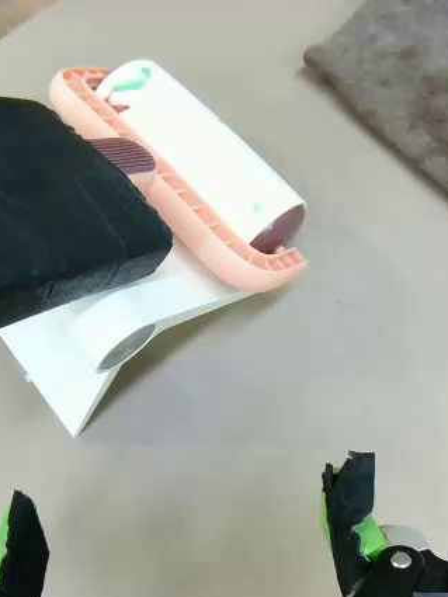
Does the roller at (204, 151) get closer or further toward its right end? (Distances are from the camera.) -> closer
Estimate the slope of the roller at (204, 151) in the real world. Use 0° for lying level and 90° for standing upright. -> 3 degrees
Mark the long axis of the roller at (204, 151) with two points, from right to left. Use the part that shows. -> (289, 238) and (114, 68)
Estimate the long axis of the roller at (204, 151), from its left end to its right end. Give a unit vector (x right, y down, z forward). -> (0.66, 0.74, -0.14)
